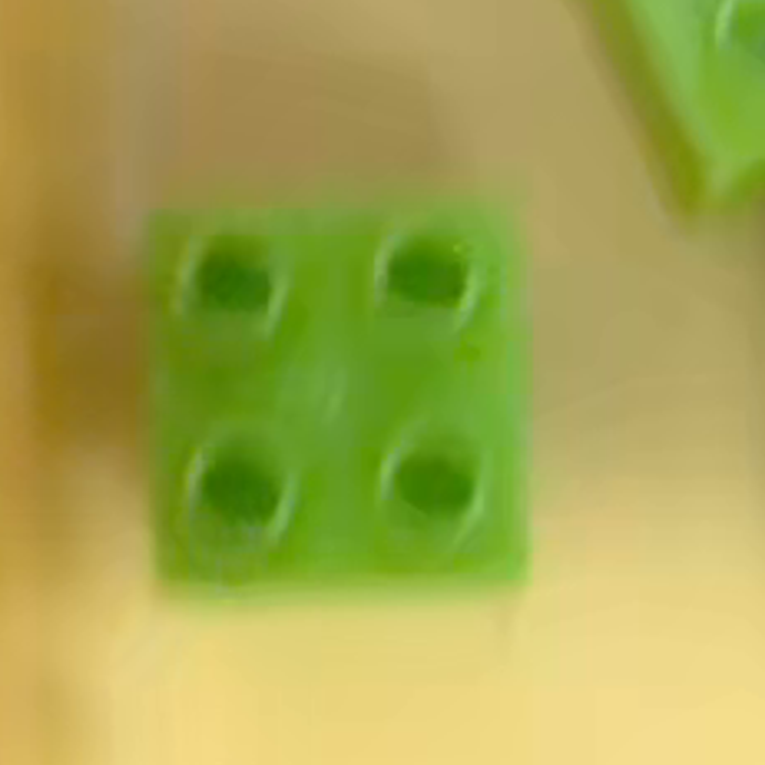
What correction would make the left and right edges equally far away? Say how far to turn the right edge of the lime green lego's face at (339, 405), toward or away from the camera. 0 degrees
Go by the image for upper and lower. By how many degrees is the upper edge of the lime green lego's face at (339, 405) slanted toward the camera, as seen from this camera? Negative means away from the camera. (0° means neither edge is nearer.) -6
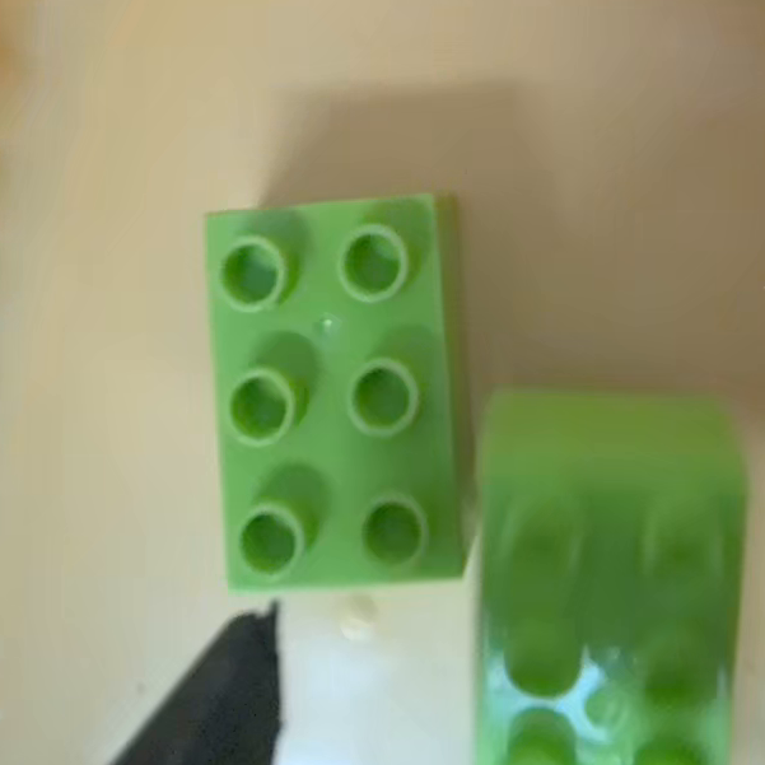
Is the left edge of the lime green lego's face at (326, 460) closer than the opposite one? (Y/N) N
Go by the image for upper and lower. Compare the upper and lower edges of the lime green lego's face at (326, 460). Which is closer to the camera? the upper edge
